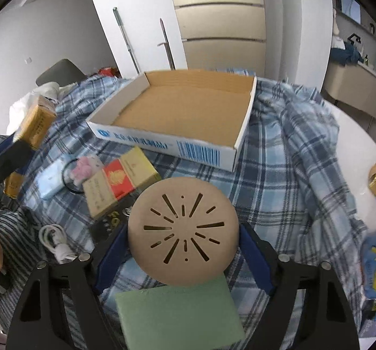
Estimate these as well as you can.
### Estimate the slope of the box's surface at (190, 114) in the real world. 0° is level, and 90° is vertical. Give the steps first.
Normal (right, down, forward): (-0.14, -0.53, -0.83)
Up: (-0.14, -0.55, -0.82)
Result: 1 degree

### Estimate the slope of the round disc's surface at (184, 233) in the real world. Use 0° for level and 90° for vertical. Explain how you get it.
Normal (right, down, forward): (0.01, -0.46, -0.89)
Up: (-0.14, -0.55, -0.82)
Result: 11 degrees

